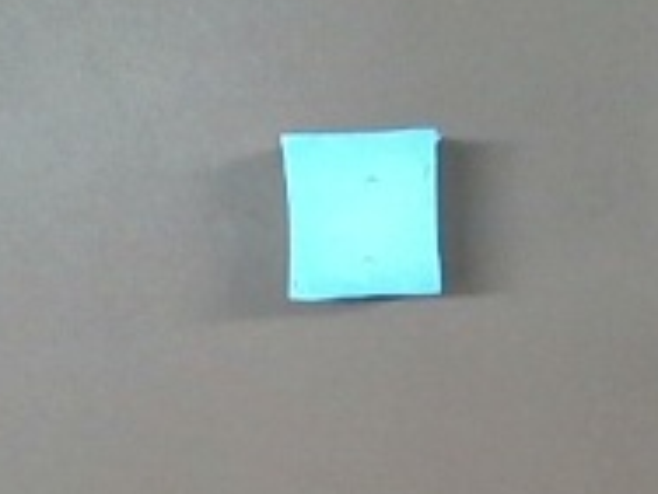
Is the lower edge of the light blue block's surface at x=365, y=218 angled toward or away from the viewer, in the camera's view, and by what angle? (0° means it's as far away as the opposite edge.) 1 degree away.
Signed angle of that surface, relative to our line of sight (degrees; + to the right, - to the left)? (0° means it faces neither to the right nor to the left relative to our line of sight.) 0
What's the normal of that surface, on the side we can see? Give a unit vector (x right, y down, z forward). [-0.03, 0.04, -1.00]
